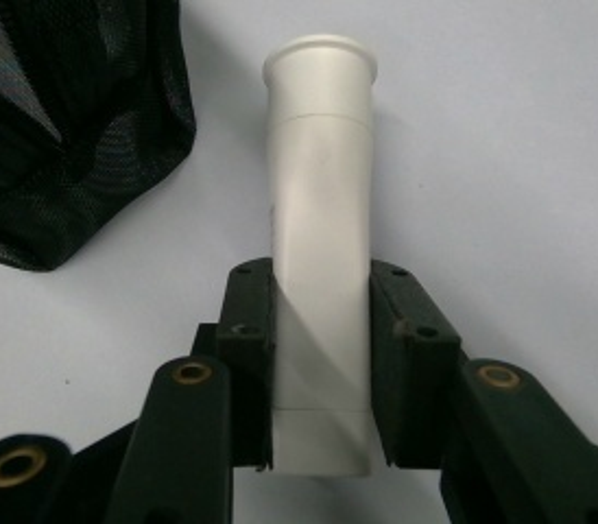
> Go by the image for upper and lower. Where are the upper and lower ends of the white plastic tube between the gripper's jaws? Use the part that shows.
(323,35) and (323,475)
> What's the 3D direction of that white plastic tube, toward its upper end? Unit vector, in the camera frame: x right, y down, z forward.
x=0.00, y=-1.00, z=0.02
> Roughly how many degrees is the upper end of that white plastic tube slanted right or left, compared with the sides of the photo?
0 degrees.
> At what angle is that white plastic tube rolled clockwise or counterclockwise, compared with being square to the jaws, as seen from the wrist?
0 degrees.
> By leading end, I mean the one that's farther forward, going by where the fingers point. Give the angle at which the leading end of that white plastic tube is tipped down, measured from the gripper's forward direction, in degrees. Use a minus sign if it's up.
-71
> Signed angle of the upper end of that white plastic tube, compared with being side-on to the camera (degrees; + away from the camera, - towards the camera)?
3
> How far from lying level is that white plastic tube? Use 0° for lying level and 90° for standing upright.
13 degrees.
